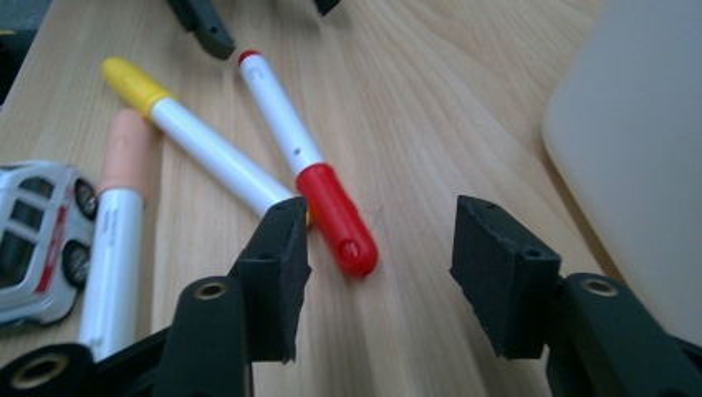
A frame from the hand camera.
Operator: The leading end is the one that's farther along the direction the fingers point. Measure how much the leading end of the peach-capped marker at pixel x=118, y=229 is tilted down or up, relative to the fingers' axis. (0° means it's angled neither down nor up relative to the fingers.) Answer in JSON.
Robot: {"direction": "up", "degrees": 40}
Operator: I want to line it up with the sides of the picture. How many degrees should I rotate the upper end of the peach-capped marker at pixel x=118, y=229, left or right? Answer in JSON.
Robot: {"turn": "left", "degrees": 6}
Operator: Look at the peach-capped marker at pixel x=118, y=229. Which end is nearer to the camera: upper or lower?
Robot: the lower end
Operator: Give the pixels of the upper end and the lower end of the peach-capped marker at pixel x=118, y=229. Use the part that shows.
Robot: x=132, y=110 and x=104, y=359
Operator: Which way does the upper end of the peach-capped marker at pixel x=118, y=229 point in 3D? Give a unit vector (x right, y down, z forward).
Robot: (-0.23, -0.83, 0.51)
